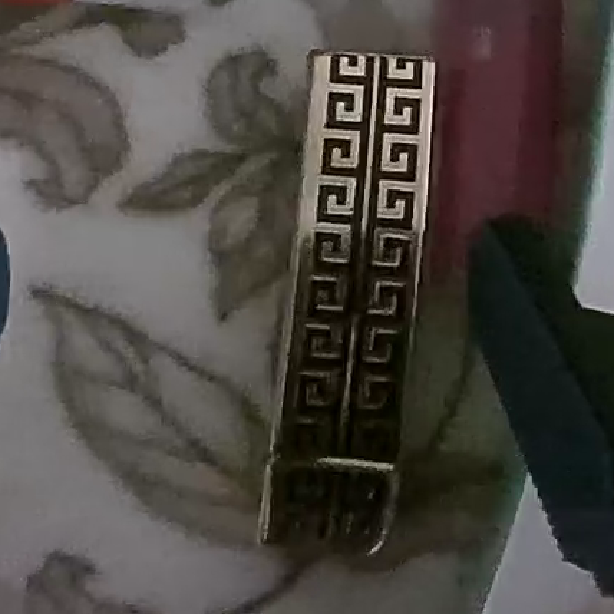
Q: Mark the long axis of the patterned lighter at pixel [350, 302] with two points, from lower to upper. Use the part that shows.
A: [319, 549] and [372, 52]
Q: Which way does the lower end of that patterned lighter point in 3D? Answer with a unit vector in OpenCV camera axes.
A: (-0.10, 0.99, 0.01)
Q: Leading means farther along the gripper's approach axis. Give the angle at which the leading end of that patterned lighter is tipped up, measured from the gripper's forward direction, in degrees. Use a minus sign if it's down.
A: 56
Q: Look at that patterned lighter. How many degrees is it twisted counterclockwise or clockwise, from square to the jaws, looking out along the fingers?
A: Clockwise by 8 degrees.
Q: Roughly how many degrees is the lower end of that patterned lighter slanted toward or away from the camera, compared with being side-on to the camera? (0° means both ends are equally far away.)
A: 0 degrees.
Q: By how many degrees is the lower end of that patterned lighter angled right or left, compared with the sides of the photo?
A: Left by 6 degrees.
